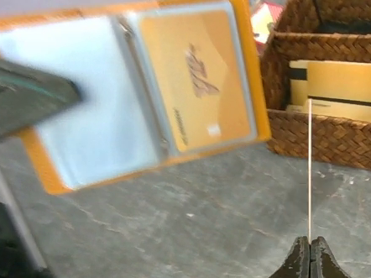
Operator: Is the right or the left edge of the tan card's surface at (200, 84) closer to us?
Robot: the left edge
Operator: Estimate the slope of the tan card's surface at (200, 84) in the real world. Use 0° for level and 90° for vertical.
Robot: 64 deg
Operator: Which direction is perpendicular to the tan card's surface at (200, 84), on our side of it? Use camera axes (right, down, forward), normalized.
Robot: (0.17, 0.21, -0.96)
